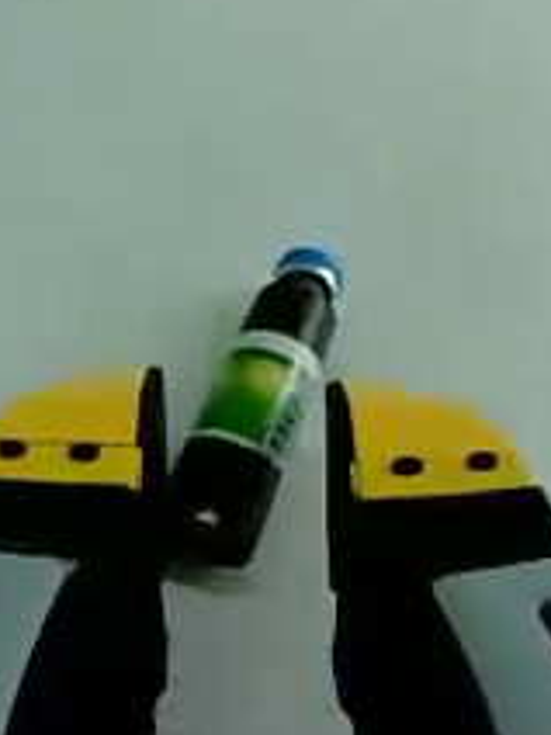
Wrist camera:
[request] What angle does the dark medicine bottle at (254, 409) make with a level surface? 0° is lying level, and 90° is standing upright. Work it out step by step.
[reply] Ends: upper (315, 248); lower (189, 566)
Axis, lower to upper (right, down, forward): [0.30, -0.81, 0.51]
Up: [0.12, -0.52, -0.85]
Result: 1°
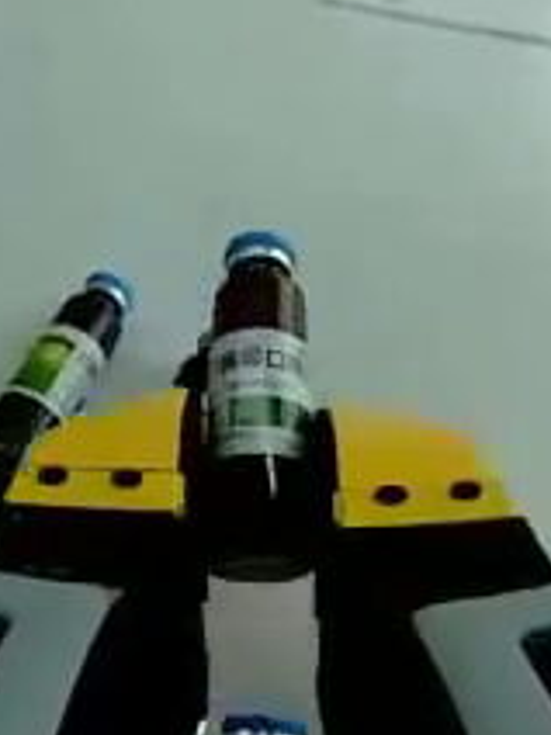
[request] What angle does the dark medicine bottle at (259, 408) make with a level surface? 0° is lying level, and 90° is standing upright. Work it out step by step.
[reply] Ends: upper (262, 233); lower (256, 580)
Axis, lower to upper (right, down, forward): [0.00, -0.75, 0.66]
Up: [0.10, -0.66, -0.74]
Result: 1°
